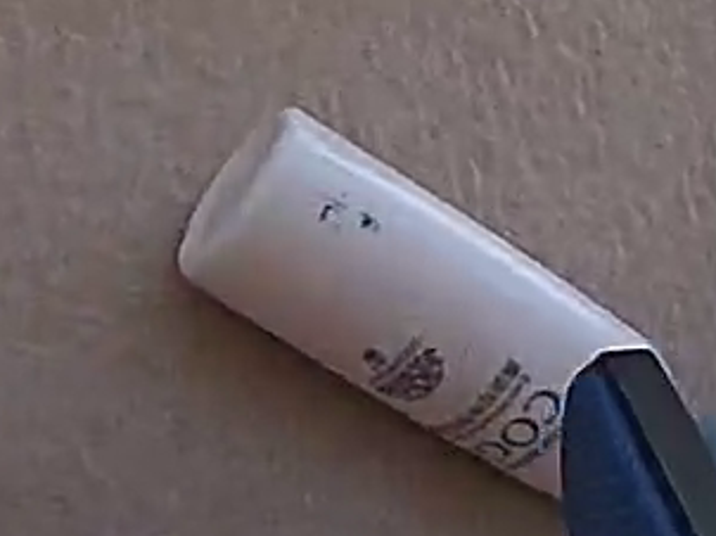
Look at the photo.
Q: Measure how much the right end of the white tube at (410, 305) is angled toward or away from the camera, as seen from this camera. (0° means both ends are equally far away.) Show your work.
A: Ends: right (601, 438); left (220, 169)
Axis, left to right (right, down, forward): [0.77, 0.55, 0.33]
Result: away from the camera by 23°
